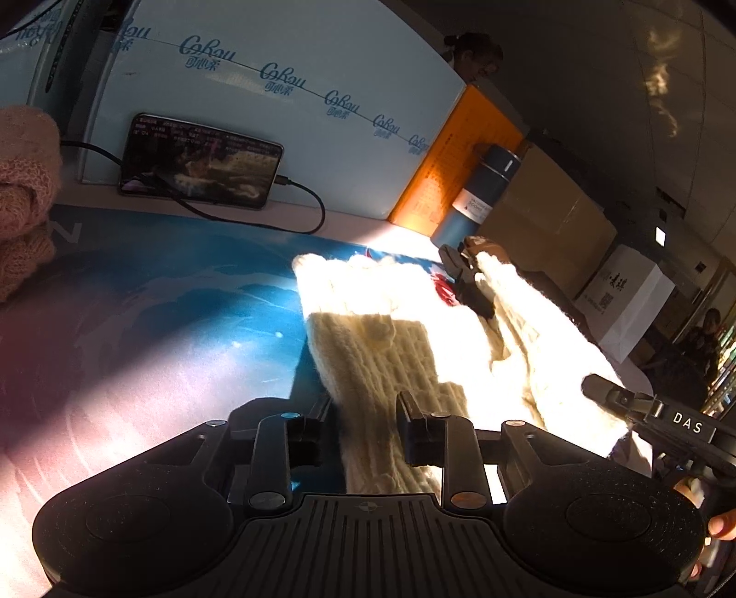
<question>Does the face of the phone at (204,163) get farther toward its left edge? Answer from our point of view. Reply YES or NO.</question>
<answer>NO</answer>
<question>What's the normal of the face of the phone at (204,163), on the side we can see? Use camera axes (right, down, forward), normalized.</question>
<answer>(0.66, 0.45, -0.60)</answer>
